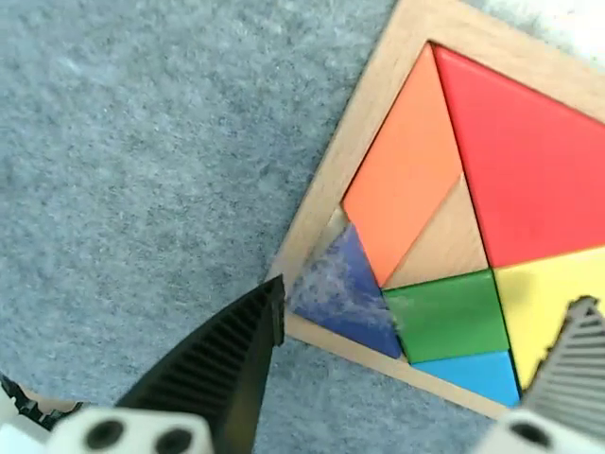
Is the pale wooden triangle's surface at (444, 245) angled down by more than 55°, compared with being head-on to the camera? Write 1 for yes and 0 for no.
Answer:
0
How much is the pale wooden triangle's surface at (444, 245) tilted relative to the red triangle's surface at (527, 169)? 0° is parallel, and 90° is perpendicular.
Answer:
1°
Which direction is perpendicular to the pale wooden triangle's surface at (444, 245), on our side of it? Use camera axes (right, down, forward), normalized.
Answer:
[-0.13, 0.51, -0.85]
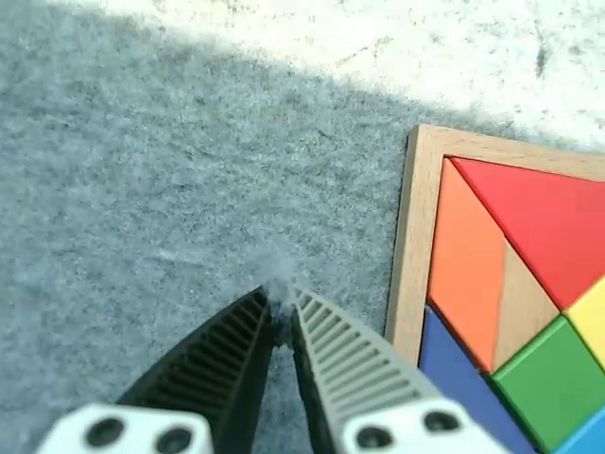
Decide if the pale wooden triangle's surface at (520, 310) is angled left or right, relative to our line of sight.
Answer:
right
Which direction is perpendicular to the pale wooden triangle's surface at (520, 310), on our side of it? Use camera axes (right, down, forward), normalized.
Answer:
[0.19, -0.04, -0.98]
